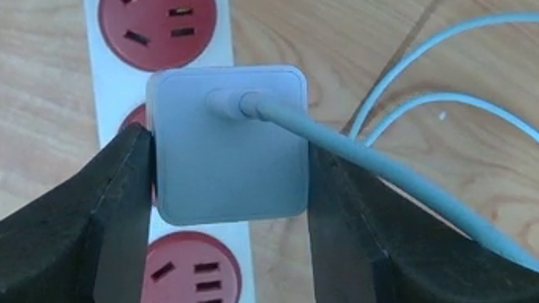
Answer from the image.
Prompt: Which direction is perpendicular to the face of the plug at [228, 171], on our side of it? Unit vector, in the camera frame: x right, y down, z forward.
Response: [0.16, 0.18, -0.97]

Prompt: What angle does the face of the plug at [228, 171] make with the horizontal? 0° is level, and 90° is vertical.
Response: 2°

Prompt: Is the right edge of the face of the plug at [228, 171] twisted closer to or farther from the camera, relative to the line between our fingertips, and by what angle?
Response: 7° farther

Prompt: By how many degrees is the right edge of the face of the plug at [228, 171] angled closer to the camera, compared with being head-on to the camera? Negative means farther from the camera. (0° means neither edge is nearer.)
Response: -6

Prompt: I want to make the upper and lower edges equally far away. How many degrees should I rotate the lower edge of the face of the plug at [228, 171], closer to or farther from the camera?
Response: Turn it 12° closer to the camera

